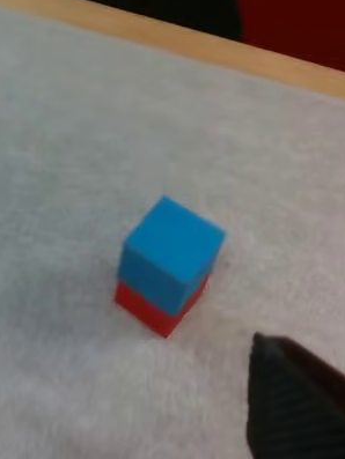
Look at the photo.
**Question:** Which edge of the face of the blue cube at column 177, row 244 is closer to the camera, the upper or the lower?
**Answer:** Lower

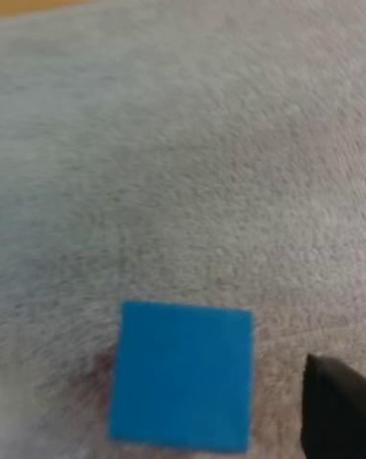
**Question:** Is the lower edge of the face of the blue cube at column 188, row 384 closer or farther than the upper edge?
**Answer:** Closer

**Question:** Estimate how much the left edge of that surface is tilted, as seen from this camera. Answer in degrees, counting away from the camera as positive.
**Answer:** -5

